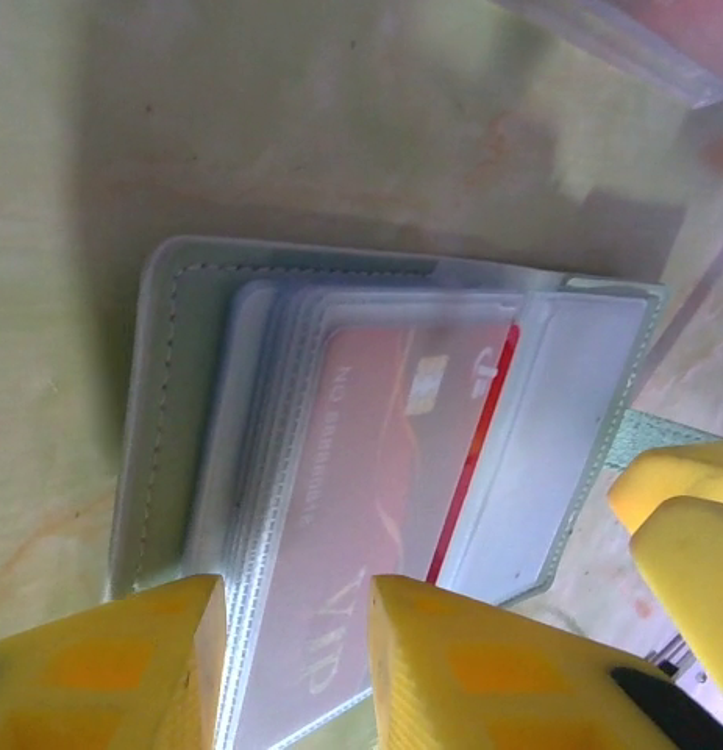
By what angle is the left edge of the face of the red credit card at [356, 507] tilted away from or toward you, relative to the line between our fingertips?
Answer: 40 degrees toward me.
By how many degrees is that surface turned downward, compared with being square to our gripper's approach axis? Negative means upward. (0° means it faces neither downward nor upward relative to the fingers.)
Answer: -1
